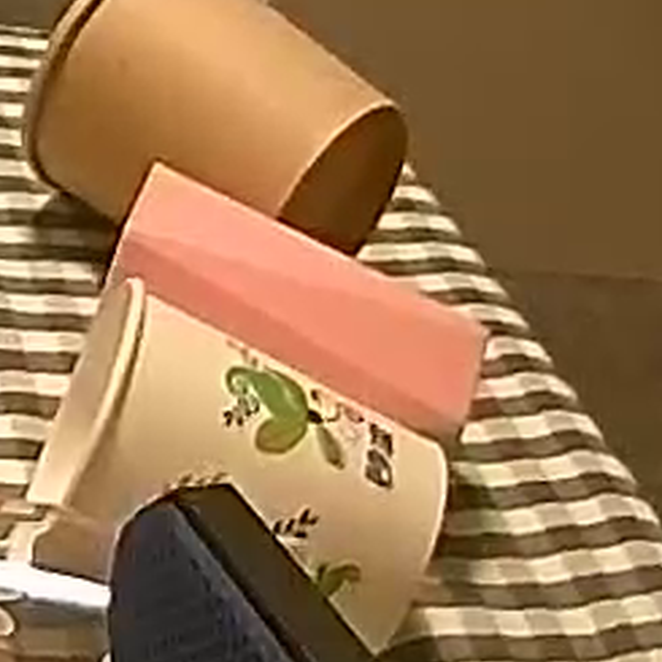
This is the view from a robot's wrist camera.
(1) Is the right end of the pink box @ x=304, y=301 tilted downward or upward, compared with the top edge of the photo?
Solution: downward
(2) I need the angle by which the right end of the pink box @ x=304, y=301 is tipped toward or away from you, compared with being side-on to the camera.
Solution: away from me by 4°
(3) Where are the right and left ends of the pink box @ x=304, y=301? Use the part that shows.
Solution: x=477, y=393 and x=129, y=210
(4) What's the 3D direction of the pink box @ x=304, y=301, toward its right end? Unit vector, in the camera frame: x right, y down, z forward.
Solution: (0.89, 0.46, 0.08)
